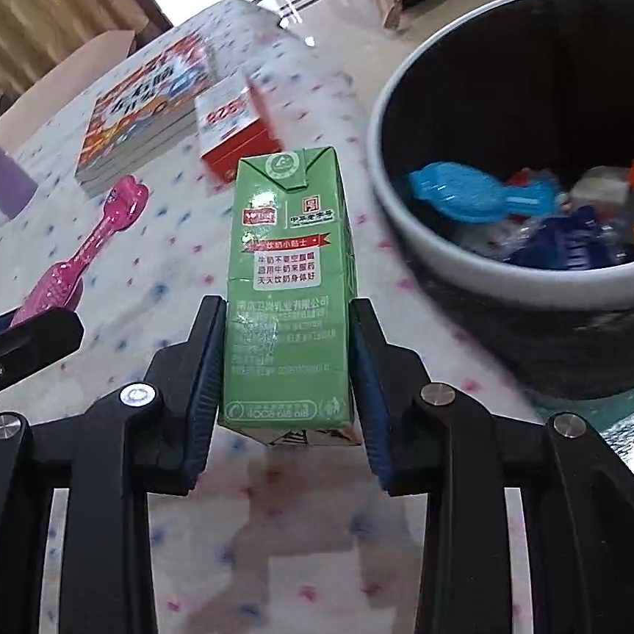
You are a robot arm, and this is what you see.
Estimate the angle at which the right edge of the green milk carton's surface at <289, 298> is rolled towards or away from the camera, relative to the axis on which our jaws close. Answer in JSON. {"direction": "towards", "degrees": 13}
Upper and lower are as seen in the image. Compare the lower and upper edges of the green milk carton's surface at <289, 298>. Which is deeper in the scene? The upper edge
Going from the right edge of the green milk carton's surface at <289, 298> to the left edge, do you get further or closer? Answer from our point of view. Further
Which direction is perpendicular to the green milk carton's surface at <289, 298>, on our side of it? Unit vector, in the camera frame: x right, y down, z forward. x=-0.15, y=-0.32, z=-0.94
